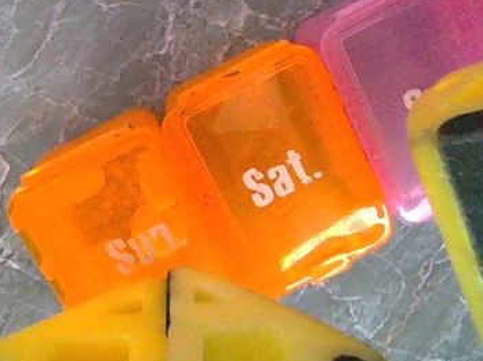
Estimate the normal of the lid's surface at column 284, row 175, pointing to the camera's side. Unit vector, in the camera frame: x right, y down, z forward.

[0.19, 0.28, -0.94]

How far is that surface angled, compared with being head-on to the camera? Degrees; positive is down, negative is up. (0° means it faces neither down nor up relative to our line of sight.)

16

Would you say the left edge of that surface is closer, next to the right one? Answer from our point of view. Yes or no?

Yes

